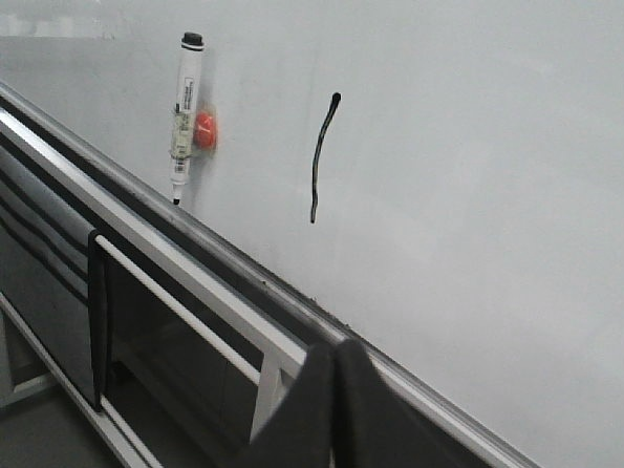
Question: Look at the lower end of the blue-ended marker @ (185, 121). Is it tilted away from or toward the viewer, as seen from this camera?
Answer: away

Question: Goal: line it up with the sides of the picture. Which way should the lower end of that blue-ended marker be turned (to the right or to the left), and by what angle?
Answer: turn it 6° right

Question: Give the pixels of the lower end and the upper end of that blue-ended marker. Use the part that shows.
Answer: (175, 204) and (194, 33)

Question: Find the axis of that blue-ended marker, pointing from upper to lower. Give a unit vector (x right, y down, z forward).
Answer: (-0.23, 0.83, 0.50)

